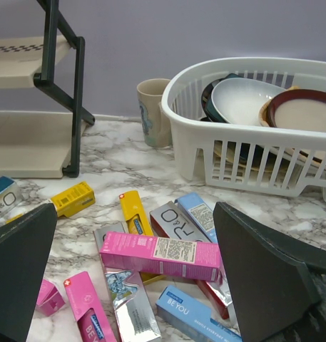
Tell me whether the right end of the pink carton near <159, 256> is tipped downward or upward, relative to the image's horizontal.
Down

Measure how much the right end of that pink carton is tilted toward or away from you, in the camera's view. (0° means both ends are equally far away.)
Toward by 7 degrees

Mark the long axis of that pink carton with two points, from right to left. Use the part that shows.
<220, 265> and <100, 247>

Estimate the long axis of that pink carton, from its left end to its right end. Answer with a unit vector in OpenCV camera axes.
(0.99, 0.09, -0.13)

